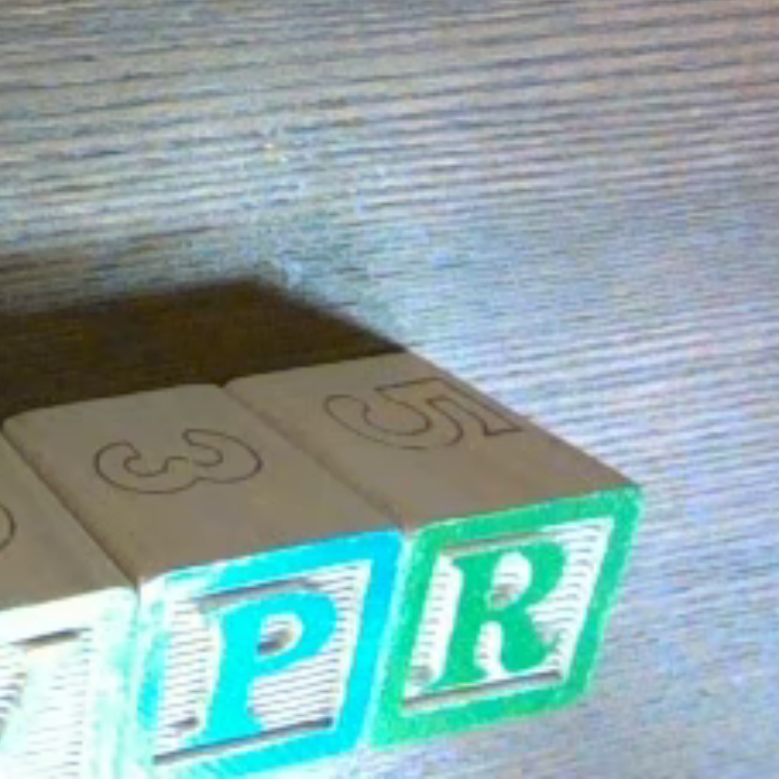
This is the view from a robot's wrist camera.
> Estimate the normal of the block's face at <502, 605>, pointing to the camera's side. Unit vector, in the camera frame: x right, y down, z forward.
(0.64, 0.44, -0.62)
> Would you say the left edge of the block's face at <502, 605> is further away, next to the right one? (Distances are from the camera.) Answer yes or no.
no
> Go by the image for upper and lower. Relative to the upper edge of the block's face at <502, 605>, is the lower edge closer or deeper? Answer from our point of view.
deeper
